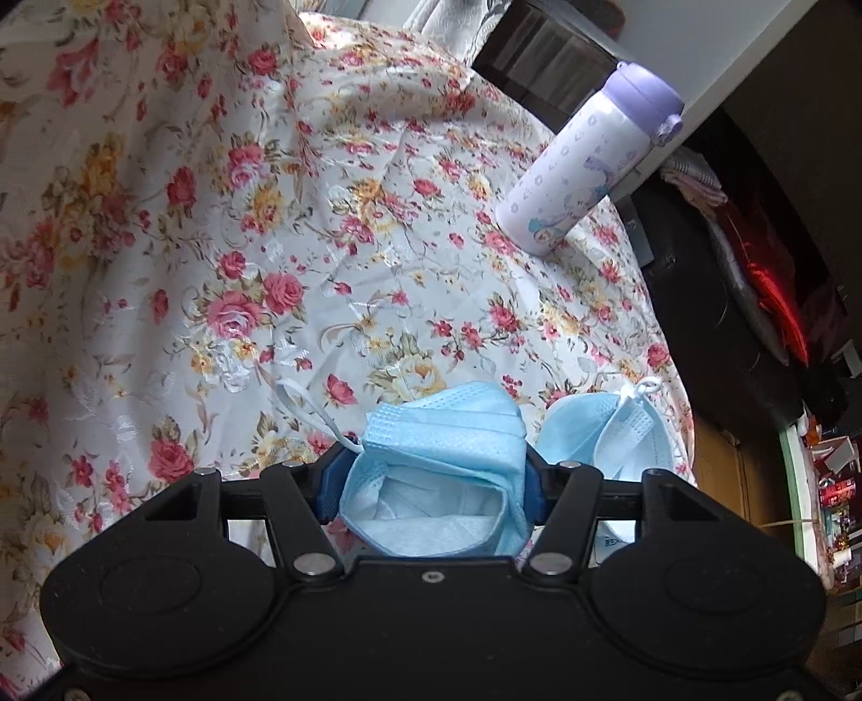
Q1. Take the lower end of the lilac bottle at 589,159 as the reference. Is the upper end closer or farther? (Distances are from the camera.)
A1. Closer.

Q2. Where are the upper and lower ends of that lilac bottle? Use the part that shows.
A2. 663,80 and 513,241

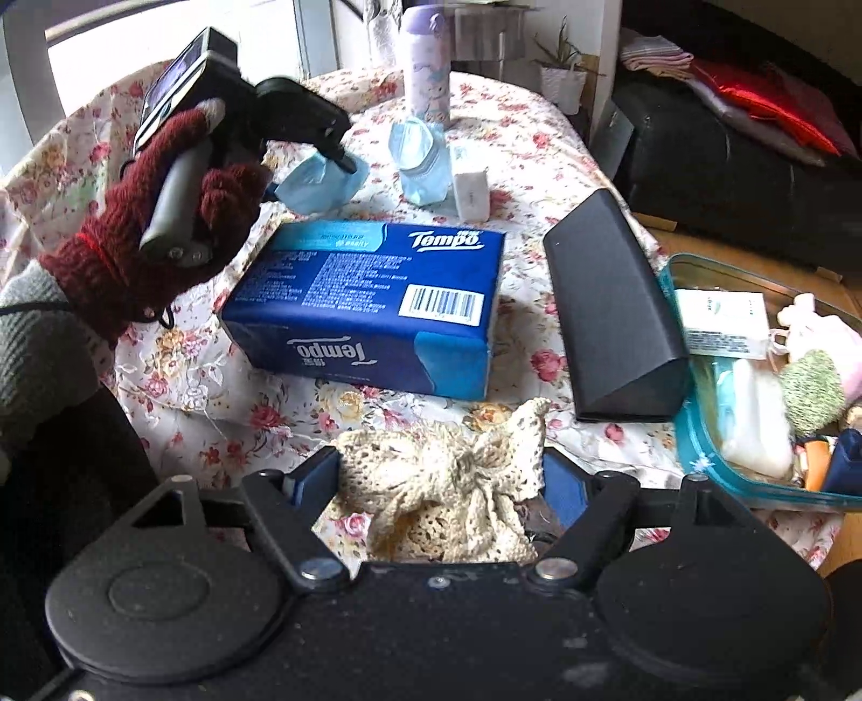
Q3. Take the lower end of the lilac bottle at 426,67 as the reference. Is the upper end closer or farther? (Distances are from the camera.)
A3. Closer.

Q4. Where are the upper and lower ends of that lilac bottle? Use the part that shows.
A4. 420,5 and 431,130

